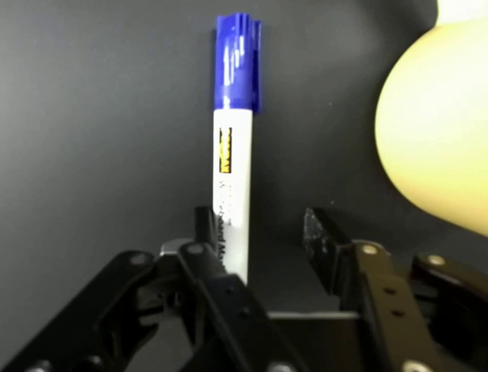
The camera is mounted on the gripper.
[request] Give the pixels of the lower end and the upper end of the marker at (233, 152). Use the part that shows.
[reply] (228, 281) and (239, 13)
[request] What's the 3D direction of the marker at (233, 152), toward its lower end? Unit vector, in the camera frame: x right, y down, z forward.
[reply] (-0.04, 0.99, 0.11)
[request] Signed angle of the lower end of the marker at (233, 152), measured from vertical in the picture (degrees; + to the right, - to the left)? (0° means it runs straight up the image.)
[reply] -2
